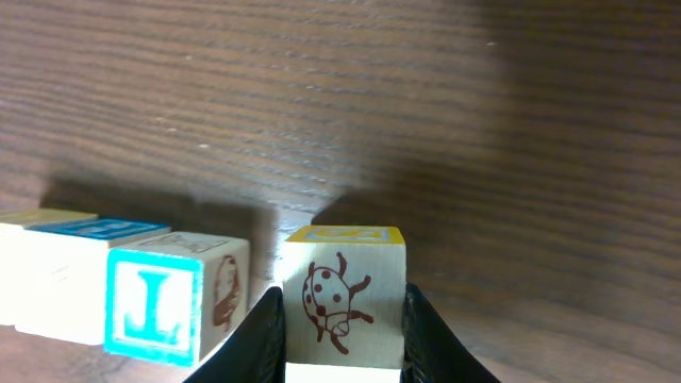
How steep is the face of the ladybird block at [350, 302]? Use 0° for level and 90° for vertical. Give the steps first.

Normal (right, down, forward): x=-0.05, y=-0.02, z=-1.00
Up: x=-0.17, y=0.03, z=-0.99
Result: 7 degrees.

